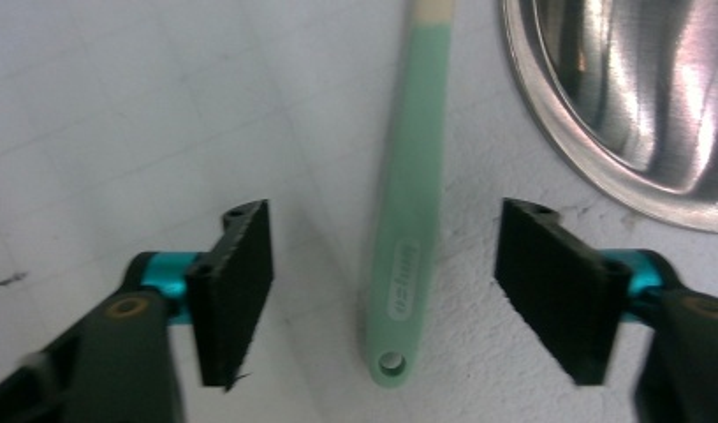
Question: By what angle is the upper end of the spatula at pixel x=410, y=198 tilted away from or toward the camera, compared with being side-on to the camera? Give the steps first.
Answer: Ends: upper x=434, y=0; lower x=386, y=386
Axis, lower to upper (right, down, forward): [0.11, -0.99, -0.07]
Result: 1° toward

